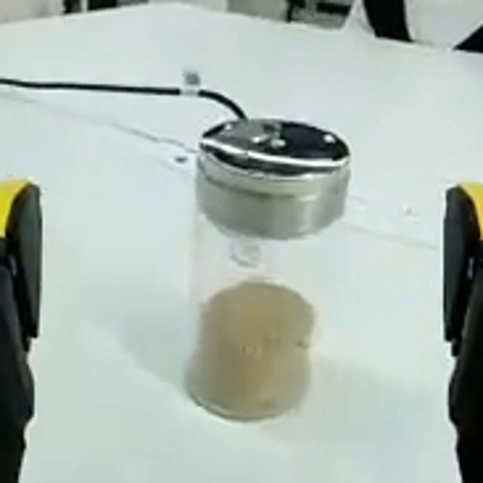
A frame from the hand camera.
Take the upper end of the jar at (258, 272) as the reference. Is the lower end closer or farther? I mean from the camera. Farther
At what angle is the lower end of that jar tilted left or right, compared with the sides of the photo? 4 degrees left
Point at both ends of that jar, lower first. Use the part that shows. (247, 419) and (268, 121)
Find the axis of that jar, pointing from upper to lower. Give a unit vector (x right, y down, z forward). [-0.04, 0.85, 0.53]
